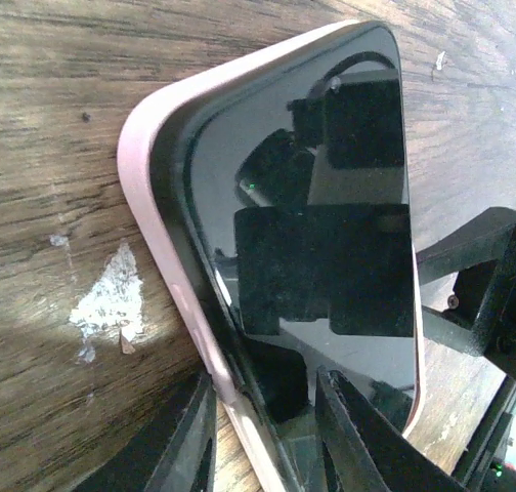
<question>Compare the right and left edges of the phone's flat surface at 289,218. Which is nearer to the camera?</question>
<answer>Left.</answer>
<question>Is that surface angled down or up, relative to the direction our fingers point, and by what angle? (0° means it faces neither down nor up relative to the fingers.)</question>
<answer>10 degrees up.</answer>
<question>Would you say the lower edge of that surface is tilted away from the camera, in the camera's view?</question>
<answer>Yes.</answer>
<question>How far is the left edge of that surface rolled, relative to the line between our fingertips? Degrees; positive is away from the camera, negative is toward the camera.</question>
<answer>-41</answer>
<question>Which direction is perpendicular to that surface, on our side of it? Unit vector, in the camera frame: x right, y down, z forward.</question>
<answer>(0.65, 0.18, -0.74)</answer>
